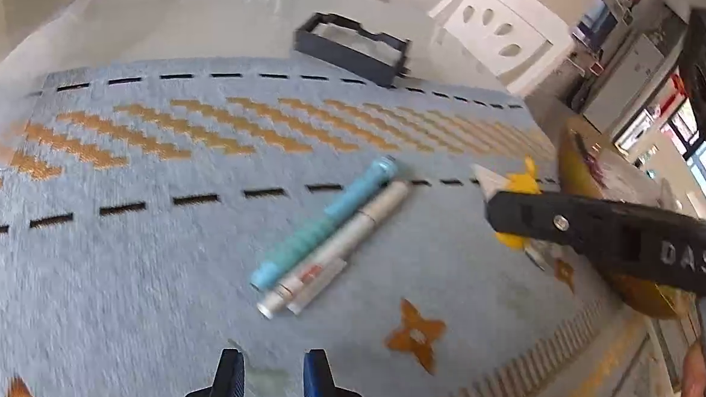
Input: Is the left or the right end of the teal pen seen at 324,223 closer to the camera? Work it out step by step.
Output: Ends: right 395,160; left 253,286
Axis, left to right (right, down, forward): x=0.52, y=-0.46, z=0.71
Result: Left.
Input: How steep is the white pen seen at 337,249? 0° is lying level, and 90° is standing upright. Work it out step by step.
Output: Ends: upper 406,179; lower 267,318
Axis, lower to upper (right, down, forward): x=0.53, y=-0.48, z=0.70
Up: x=0.40, y=-0.63, z=-0.67
Result: 2 deg.
